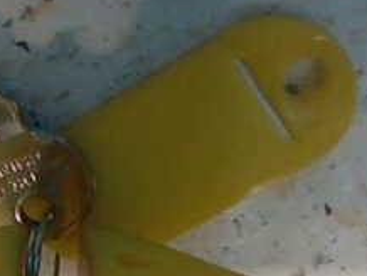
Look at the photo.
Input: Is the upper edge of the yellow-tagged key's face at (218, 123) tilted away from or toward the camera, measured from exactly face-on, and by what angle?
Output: 24 degrees toward
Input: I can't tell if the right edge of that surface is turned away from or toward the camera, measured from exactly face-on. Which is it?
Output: away
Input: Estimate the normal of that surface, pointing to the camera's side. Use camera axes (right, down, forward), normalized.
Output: [0.21, 0.41, -0.88]
